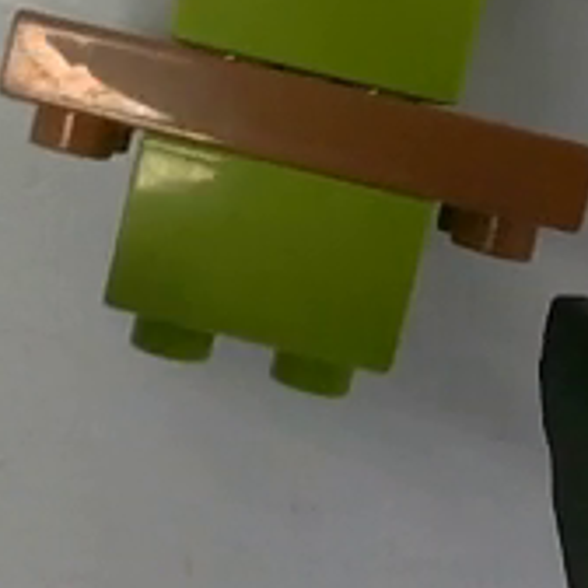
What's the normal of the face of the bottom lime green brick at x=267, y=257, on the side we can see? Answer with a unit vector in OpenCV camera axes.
[-0.08, 0.30, -0.95]

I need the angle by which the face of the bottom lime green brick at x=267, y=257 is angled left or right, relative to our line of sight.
6° left

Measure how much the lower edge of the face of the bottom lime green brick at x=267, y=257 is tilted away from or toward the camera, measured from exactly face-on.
16° away

